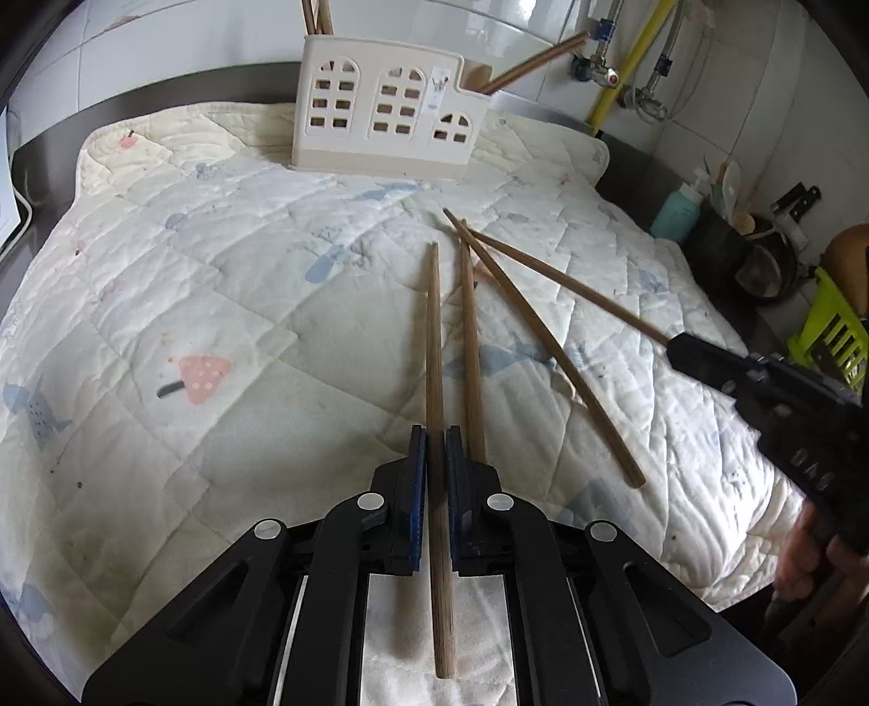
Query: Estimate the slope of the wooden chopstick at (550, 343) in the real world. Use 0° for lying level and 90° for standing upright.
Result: 1°
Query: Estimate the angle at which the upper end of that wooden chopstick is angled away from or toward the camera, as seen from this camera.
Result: Away from the camera by 28°
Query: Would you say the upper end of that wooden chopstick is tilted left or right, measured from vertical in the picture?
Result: Left
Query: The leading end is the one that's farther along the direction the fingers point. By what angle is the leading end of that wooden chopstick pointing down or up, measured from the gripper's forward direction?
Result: Up by 41°
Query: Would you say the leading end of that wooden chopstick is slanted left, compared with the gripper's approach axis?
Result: Yes
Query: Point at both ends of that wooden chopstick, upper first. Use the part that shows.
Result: (444, 209) and (641, 486)
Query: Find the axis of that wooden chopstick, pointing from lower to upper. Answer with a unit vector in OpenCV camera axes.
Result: (-0.40, -0.77, 0.51)
